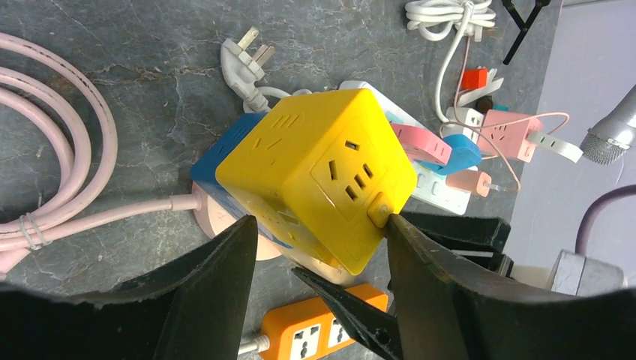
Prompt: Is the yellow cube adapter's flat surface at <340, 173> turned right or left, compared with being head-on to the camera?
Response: right

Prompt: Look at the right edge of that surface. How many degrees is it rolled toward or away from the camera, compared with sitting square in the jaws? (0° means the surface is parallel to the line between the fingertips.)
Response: away from the camera by 36 degrees

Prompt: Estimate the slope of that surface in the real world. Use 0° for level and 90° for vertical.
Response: 10 degrees

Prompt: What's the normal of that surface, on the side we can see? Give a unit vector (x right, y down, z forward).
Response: (0.57, 0.09, -0.81)

